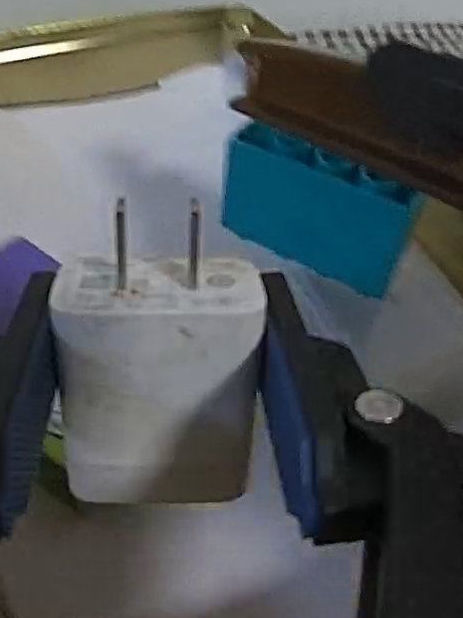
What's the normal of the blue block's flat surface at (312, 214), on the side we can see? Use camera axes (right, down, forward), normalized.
x=-0.45, y=0.59, z=-0.67
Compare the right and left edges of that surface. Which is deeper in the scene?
Left.
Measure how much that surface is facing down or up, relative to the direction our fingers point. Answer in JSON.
{"direction": "down", "degrees": 12}
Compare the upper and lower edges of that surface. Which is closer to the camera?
Upper.
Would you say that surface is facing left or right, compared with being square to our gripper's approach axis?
Left.
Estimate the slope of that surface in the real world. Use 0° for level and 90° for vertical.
83 deg.
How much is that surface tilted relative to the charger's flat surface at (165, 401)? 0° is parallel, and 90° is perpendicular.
33 deg.
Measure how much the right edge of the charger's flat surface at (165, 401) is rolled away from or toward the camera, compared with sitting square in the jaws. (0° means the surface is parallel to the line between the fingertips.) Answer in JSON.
{"direction": "toward", "degrees": 2}
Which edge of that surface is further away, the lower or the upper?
Lower.
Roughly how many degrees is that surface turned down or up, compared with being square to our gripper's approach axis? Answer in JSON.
{"direction": "up", "degrees": 1}
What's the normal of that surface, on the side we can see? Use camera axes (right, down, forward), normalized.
x=0.07, y=0.51, z=-0.86
